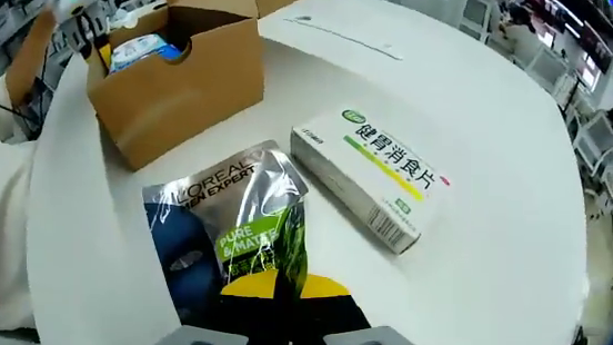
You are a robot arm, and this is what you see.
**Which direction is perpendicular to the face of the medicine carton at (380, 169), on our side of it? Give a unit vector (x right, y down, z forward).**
x=0.05, y=-0.61, z=-0.79

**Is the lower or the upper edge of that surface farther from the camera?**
the upper edge

